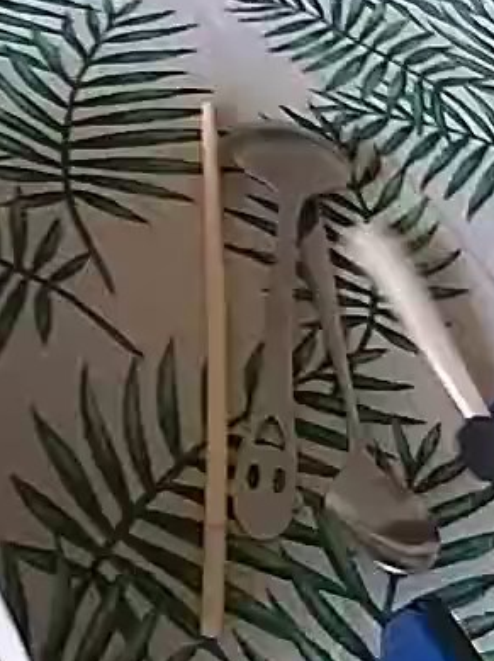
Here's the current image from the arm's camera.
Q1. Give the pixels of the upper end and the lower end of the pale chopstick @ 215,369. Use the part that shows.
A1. 207,99 and 215,639

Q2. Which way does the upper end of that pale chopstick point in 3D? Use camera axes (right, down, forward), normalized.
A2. (-0.03, -0.78, 0.63)

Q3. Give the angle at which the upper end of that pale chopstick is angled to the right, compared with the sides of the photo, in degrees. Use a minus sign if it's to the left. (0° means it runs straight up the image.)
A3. -1

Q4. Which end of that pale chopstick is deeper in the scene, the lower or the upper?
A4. the upper end

